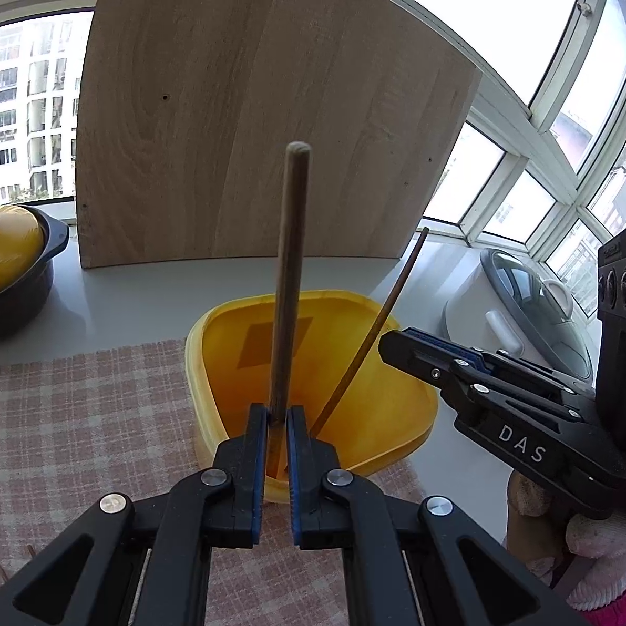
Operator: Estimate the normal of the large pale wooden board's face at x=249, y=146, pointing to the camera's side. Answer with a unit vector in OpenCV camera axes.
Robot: (0.47, 0.66, -0.58)
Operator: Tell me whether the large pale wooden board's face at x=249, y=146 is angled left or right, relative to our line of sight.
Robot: Right
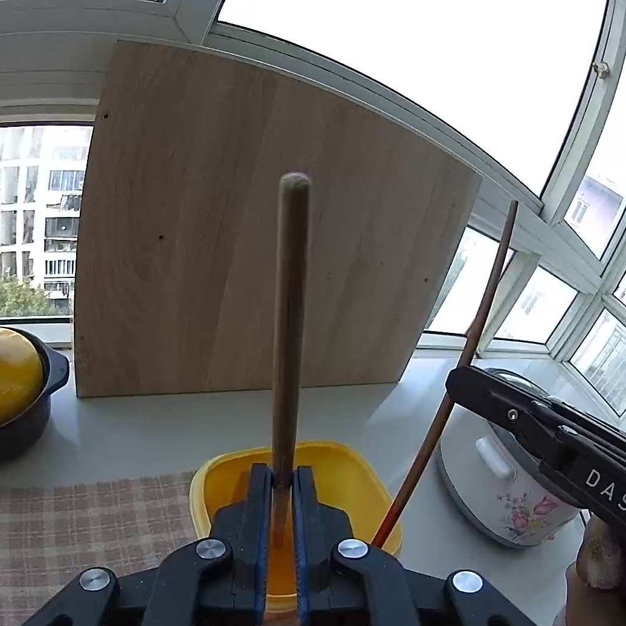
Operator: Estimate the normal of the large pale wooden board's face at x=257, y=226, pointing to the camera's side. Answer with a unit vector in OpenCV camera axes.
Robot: (0.48, 0.45, -0.76)
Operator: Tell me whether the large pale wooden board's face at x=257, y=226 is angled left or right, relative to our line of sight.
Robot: Right
